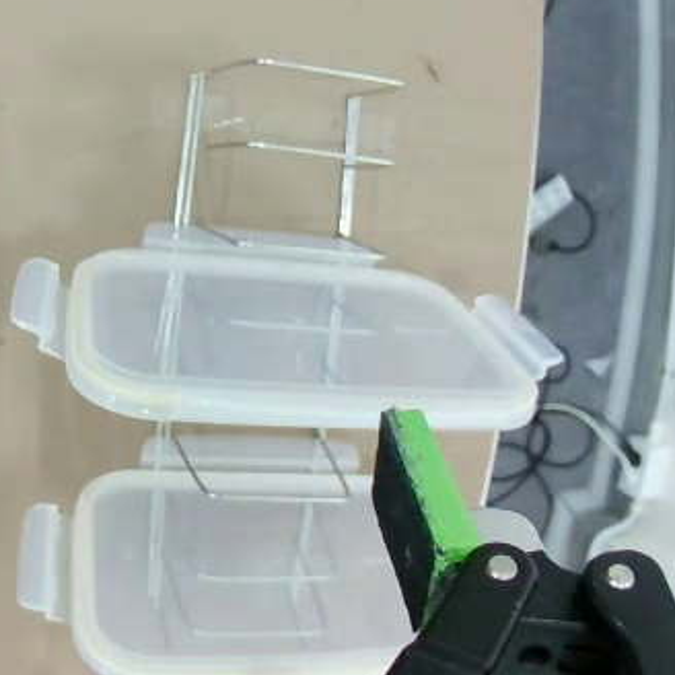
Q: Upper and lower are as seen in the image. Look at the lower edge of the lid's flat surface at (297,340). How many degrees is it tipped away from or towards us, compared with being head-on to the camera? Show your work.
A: Normal (right, down, forward): x=0.21, y=-0.89, z=-0.40
Result: 65 deg towards.
